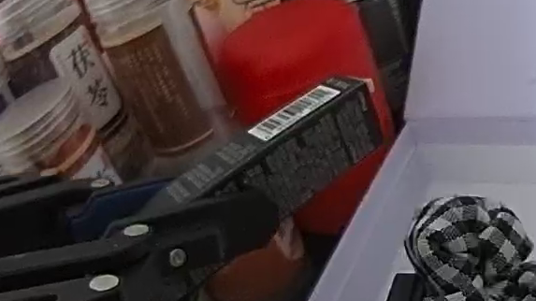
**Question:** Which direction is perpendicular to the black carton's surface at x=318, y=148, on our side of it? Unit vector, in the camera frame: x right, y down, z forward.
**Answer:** x=0.53, y=0.29, z=-0.80

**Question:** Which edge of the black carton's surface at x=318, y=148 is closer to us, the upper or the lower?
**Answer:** upper

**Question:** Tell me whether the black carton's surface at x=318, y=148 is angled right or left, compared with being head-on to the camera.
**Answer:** right

